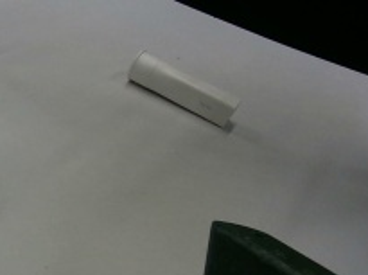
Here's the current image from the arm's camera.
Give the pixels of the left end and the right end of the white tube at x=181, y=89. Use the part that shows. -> x=131, y=65 and x=232, y=113
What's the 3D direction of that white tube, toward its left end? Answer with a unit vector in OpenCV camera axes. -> x=-0.86, y=-0.49, z=0.10
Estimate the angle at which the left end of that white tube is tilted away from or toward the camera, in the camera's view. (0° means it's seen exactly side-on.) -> away by 10 degrees
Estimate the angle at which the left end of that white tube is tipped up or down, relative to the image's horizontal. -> up by 25 degrees
